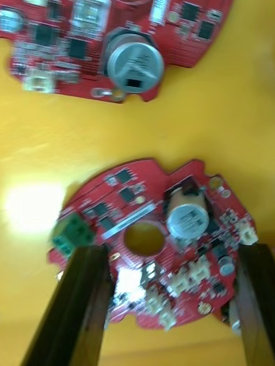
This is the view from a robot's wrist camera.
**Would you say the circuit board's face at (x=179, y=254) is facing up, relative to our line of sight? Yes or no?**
No.

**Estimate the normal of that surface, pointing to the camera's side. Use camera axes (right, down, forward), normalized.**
(-0.10, 0.48, -0.87)

